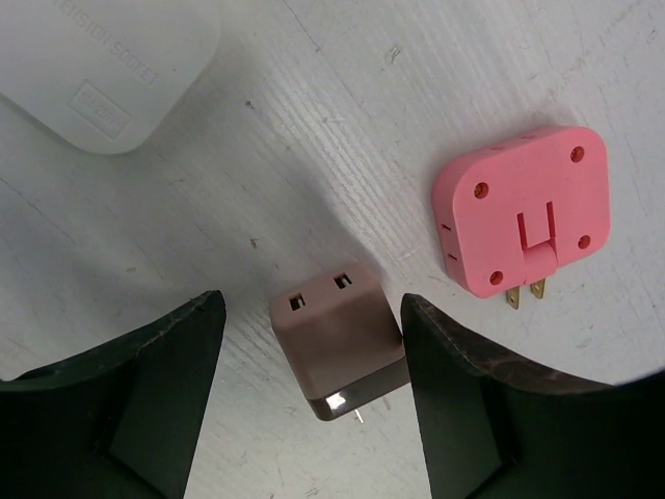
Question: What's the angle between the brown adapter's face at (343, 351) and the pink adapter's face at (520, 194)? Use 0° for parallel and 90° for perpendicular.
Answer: 6°

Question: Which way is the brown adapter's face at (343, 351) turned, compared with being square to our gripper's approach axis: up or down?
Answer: up

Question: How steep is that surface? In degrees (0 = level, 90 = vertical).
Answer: 6°

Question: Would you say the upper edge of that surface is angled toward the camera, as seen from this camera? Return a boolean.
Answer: true

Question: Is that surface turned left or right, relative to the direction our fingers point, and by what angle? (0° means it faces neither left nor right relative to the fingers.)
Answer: 15° right

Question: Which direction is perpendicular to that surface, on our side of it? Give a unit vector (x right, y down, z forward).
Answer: (0.22, 0.21, -0.95)

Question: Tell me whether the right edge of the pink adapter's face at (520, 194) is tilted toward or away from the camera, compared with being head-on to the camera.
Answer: away from the camera

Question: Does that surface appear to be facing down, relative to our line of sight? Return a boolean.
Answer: true

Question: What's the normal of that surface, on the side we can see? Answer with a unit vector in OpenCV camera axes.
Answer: (0.24, 0.32, -0.92)

